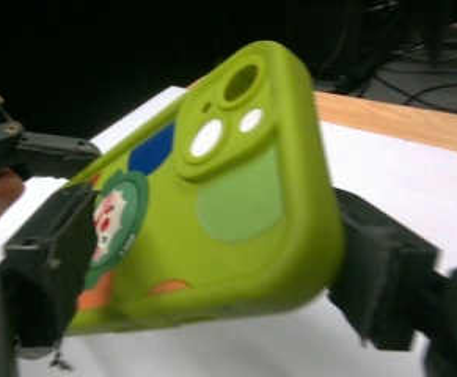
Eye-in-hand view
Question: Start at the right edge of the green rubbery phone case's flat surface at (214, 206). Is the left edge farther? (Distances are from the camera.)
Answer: yes

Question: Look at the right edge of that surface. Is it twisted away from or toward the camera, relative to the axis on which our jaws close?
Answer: toward the camera

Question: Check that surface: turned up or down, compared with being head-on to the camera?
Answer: up

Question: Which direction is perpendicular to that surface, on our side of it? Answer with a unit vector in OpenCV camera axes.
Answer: (-0.64, -0.39, -0.66)

